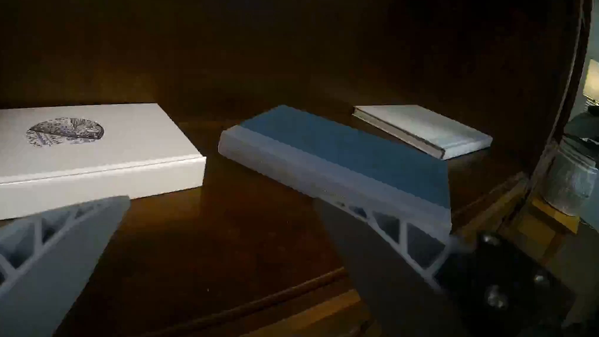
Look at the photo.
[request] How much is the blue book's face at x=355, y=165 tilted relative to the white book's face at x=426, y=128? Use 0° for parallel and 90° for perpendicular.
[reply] 1 degree.
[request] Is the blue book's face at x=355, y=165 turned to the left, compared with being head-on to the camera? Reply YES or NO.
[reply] NO
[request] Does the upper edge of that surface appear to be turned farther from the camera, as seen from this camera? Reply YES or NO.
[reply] YES
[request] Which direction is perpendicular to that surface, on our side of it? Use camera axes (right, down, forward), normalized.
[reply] x=0.24, y=-0.84, z=-0.48
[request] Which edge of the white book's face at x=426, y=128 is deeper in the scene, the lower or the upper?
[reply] Upper.
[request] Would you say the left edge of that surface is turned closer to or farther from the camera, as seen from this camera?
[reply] Closer.
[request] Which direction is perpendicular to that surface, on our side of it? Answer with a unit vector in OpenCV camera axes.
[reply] x=0.23, y=-0.85, z=-0.47
